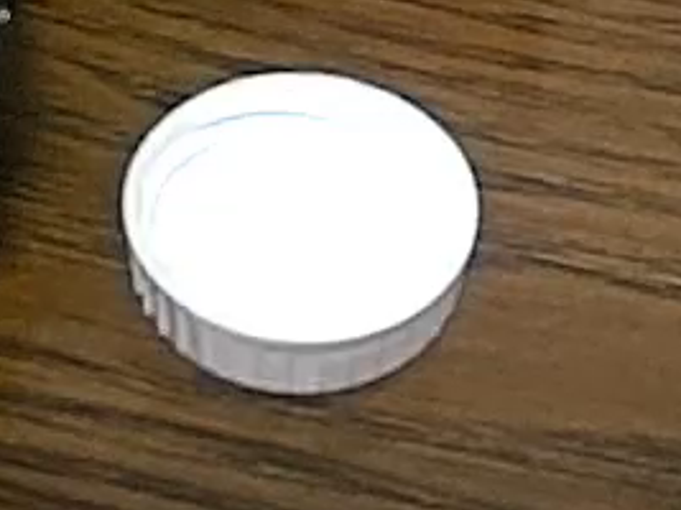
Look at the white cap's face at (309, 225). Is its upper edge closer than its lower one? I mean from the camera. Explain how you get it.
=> Normal (right, down, forward): (0.06, -0.59, -0.80)
Result: No
